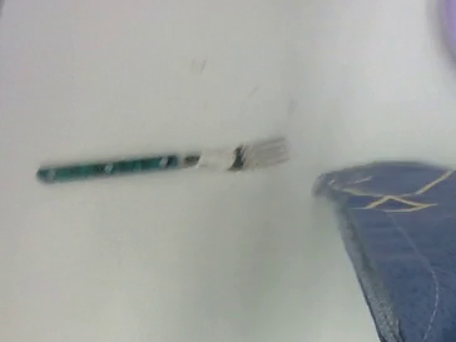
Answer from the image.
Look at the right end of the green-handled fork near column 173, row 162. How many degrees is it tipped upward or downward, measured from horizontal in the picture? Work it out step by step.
Ends: right column 288, row 153; left column 36, row 173
Result: upward by 5 deg
